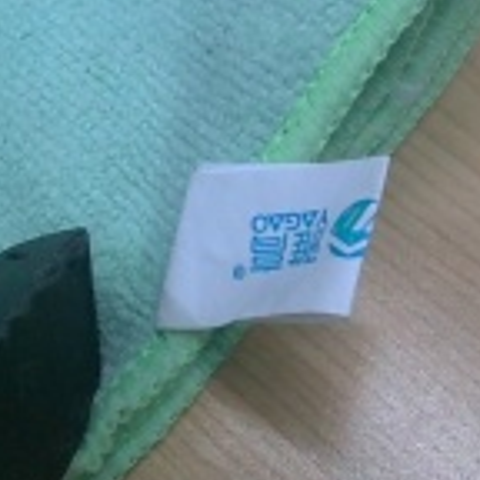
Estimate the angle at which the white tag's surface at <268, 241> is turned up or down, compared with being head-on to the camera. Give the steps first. Normal (right, down, forward): x=-0.31, y=-0.04, z=-0.95
Result: up by 2°
